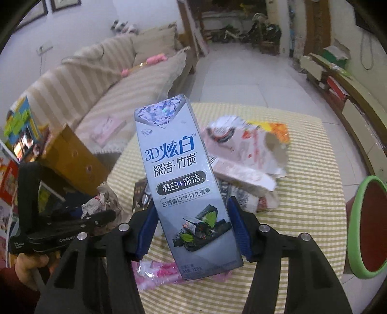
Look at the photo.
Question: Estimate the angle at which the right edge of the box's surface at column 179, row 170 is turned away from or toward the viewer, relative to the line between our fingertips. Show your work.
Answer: Normal (right, down, forward): x=-0.06, y=-0.21, z=-0.98
Line between the fingertips: x=1.00, y=0.00, z=0.00
Result: Toward by 4°

